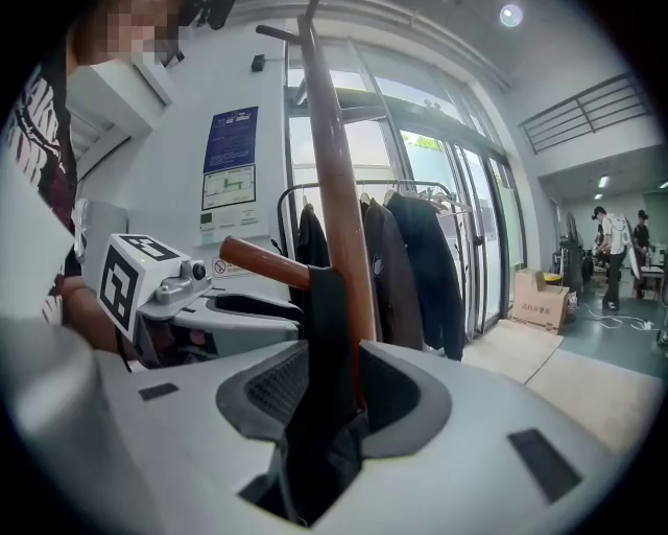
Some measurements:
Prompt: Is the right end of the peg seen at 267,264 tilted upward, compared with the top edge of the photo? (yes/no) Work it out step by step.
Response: Ends: right 312,281; left 220,245
Result: No.

